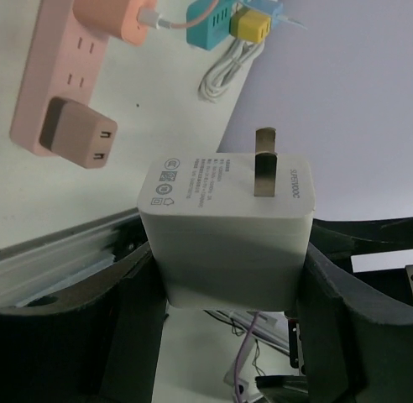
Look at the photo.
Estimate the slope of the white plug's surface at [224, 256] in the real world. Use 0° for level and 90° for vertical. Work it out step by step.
Normal (right, down, forward): x=-0.12, y=0.70, z=-0.71
Up: x=0.86, y=0.44, z=-0.27
Result: 67 degrees

